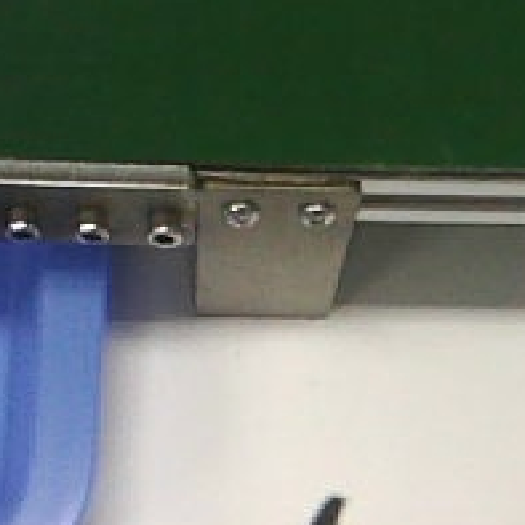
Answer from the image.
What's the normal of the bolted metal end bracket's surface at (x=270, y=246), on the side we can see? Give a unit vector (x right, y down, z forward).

x=0.02, y=0.91, z=-0.41

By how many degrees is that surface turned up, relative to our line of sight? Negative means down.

-65

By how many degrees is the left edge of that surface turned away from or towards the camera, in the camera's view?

Towards by 3 deg.

